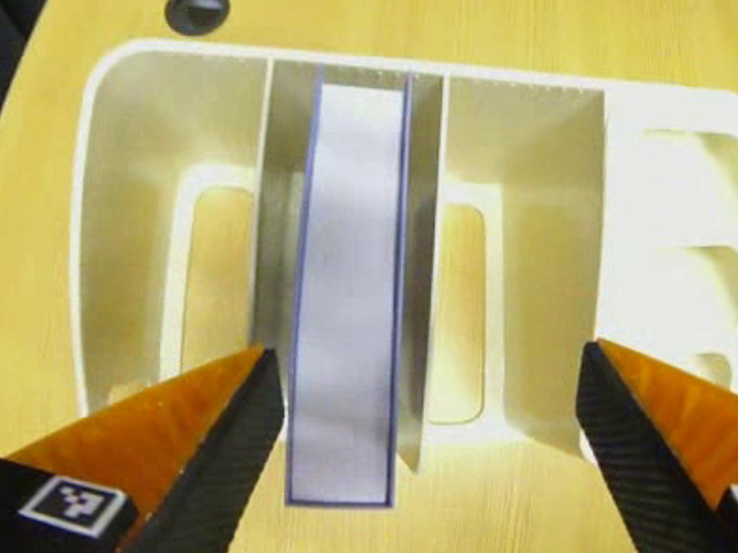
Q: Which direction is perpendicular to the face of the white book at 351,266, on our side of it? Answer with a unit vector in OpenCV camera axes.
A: [0.12, -0.09, -0.99]
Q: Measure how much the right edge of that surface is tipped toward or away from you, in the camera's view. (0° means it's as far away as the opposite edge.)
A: away by 5°
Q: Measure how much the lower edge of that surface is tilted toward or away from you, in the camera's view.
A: toward by 6°
